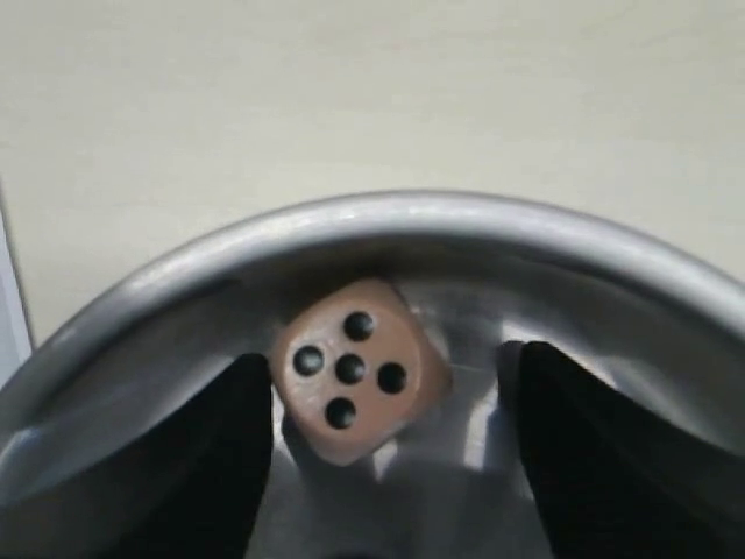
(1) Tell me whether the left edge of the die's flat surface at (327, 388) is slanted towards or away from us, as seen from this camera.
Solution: Away
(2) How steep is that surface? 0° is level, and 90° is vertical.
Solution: 1°
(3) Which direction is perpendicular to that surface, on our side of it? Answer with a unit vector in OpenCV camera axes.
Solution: [-0.08, -0.08, -0.99]
